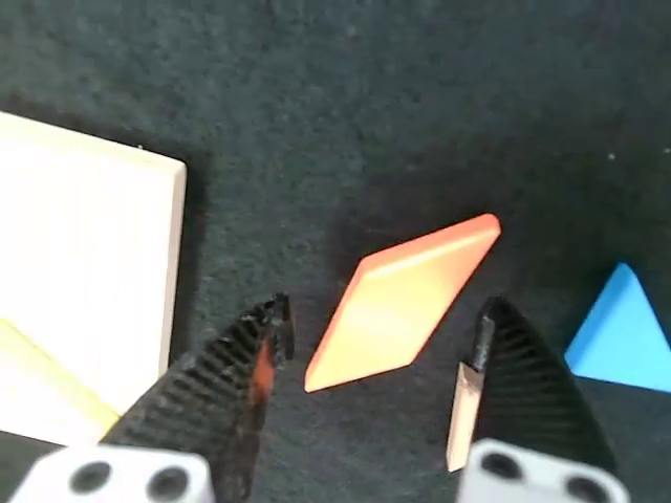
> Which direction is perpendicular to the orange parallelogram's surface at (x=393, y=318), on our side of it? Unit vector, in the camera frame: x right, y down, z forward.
(-0.03, 0.58, -0.81)
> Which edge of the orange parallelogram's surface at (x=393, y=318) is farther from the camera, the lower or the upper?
Lower
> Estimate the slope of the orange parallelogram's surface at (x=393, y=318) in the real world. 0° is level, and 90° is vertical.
2°
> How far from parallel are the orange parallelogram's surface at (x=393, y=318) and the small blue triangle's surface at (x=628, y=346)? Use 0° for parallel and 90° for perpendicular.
4°
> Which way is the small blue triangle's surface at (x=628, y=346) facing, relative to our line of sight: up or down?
Down
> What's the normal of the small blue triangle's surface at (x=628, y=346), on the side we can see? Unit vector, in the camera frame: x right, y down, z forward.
(-0.06, 0.52, -0.85)
